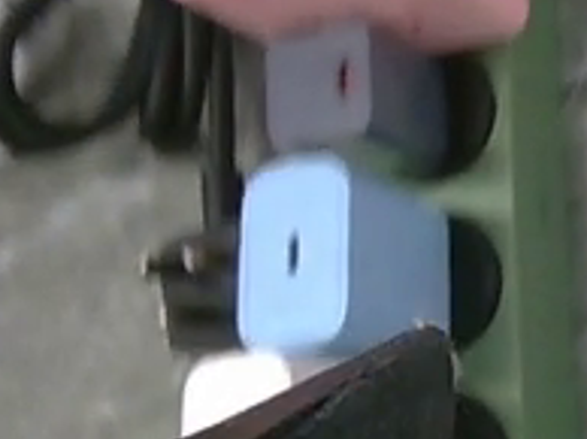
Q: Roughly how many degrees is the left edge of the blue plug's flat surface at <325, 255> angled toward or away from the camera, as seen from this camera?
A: 39° away
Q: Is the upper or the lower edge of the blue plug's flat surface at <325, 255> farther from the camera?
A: upper
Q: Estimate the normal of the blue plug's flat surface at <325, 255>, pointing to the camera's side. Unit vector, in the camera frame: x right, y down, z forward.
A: (-0.64, -0.19, -0.75)
